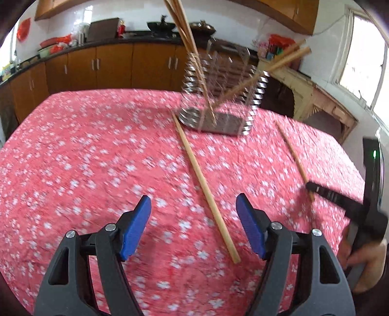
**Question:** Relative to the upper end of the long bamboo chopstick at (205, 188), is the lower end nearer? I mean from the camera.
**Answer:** Yes.

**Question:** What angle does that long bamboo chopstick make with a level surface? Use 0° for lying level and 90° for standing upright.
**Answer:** 0°.

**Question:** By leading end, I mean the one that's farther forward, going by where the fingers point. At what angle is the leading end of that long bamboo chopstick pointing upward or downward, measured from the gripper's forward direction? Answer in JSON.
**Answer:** {"direction": "up", "degrees": 33}

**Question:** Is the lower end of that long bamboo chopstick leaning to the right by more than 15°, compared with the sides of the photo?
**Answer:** Yes.

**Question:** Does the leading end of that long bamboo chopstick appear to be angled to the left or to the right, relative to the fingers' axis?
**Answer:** Left.

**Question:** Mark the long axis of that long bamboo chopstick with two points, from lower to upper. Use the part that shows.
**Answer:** (238, 262) and (172, 112)

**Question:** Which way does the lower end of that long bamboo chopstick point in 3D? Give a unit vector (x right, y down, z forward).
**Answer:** (0.32, 0.71, -0.63)

